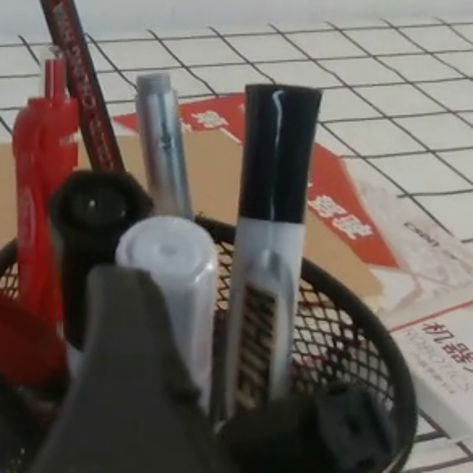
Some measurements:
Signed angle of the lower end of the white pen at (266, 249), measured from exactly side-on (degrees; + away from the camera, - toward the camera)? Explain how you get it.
Ends: lower (252, 419); upper (281, 85)
Axis, upper to lower (right, down, forward): (-0.10, 0.99, 0.12)
Result: 8
